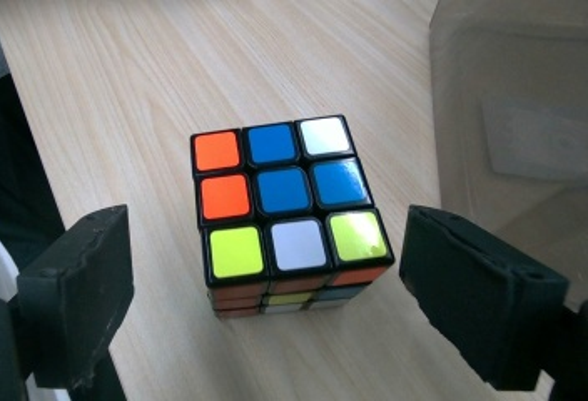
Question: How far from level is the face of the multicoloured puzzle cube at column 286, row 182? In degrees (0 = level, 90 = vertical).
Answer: 0 degrees.

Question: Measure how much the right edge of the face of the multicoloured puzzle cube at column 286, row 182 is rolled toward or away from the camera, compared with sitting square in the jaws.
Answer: Toward the camera by 3 degrees.

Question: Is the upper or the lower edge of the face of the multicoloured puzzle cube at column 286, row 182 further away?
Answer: The upper edge.

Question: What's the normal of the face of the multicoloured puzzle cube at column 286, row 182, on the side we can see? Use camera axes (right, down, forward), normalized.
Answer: x=0.10, y=-0.46, z=-0.88

